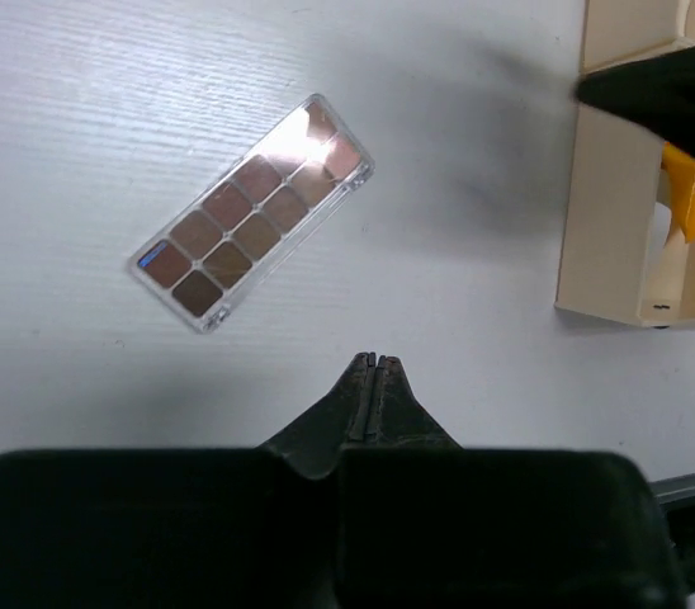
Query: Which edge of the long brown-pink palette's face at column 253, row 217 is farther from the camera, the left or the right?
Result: right
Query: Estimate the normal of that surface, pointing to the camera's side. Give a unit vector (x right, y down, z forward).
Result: (0.37, 0.14, -0.92)
